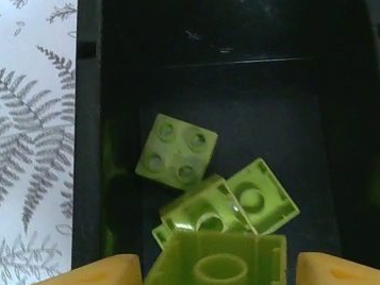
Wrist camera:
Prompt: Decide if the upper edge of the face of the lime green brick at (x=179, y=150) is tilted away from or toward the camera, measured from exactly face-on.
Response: away from the camera

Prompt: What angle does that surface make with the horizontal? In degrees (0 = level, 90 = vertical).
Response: 2 deg

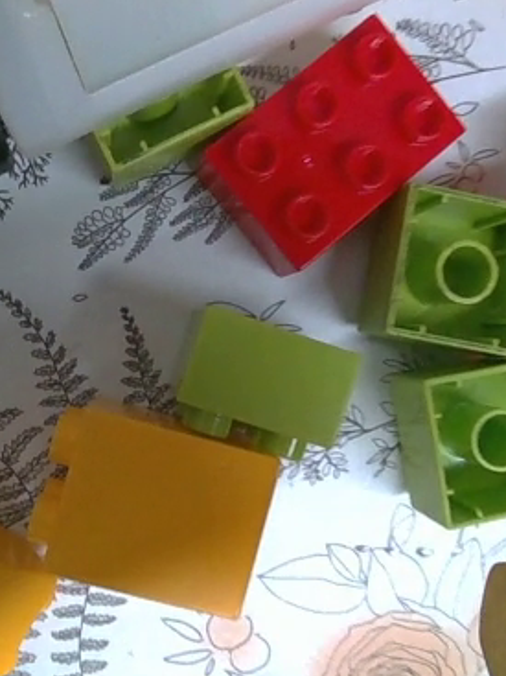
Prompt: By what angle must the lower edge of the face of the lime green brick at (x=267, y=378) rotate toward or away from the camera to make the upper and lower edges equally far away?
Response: turn it 5 deg toward the camera

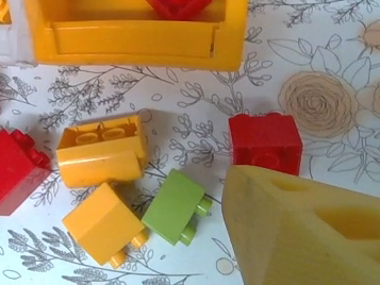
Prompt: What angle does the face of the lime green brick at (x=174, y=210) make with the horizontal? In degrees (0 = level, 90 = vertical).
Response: 1 deg

